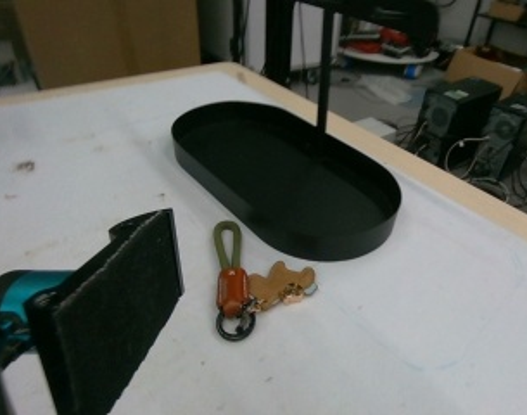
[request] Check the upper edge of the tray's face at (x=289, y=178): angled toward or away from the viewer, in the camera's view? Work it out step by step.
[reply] Normal (right, down, forward): (0.00, -0.78, -0.62)
Result: Away from the viewer
